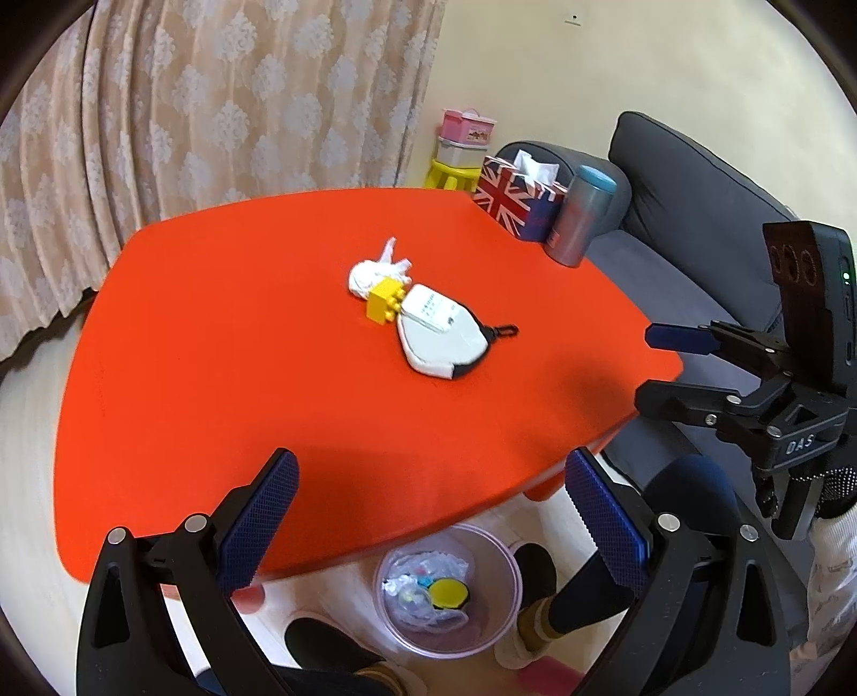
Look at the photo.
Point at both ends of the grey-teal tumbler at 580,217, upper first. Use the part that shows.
600,171 and 559,262
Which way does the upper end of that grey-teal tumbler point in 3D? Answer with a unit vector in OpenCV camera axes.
[0.20, -0.69, -0.70]
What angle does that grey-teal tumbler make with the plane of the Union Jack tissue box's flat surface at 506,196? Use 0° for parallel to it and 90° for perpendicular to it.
1°.
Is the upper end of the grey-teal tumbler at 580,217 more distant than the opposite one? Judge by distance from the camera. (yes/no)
No.
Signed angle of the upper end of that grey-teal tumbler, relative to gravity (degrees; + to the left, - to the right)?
0
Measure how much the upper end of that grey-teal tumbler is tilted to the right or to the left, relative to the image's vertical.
25° to the right.
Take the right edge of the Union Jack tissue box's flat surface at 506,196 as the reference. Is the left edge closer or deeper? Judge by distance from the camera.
Deeper.
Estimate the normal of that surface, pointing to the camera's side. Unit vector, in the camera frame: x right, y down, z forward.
[-0.91, 0.16, -0.39]
